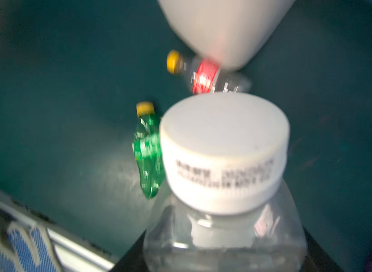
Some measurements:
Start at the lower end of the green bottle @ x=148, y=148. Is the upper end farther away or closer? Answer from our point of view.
farther away
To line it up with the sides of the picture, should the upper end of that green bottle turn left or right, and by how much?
turn it right by 3°
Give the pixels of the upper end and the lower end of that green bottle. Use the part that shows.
x=145, y=101 and x=151, y=198
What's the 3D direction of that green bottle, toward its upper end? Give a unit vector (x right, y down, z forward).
(-0.13, -0.97, 0.22)
